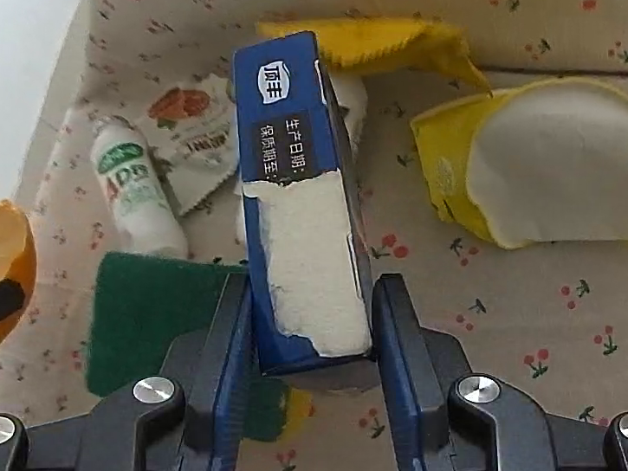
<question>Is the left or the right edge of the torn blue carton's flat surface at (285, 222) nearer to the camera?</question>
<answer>Right</answer>
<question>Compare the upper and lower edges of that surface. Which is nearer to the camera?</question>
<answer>Lower</answer>
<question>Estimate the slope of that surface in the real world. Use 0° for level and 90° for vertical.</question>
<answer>10 deg</answer>
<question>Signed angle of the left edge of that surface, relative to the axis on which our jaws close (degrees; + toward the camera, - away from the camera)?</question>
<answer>-13</answer>
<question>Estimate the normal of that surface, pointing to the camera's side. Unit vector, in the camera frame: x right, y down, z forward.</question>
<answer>[-0.22, -0.37, -0.90]</answer>
